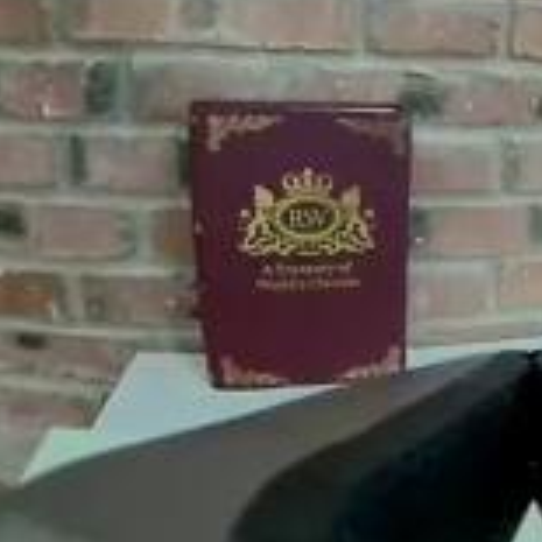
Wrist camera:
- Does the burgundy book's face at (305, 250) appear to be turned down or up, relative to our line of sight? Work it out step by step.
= Normal (right, down, forward): x=-0.07, y=0.41, z=-0.91
Result: Down
